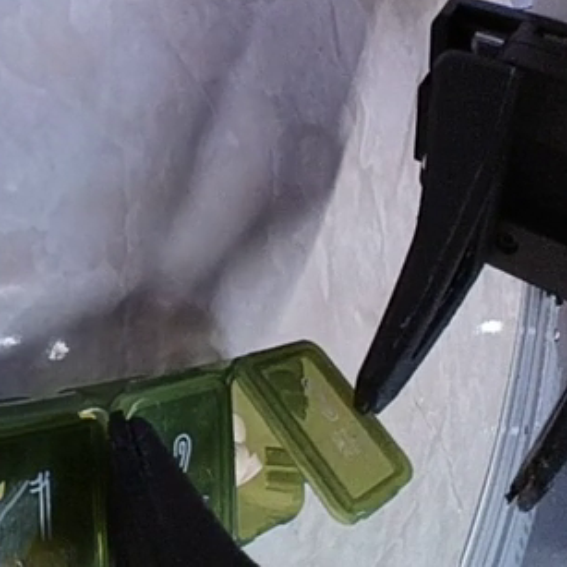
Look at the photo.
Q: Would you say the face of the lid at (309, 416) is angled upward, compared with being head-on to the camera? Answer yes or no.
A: yes
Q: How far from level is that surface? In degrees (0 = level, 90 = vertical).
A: 47 degrees
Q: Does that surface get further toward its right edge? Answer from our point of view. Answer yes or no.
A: yes
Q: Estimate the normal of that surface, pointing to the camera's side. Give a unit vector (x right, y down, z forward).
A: x=0.34, y=-0.69, z=-0.64
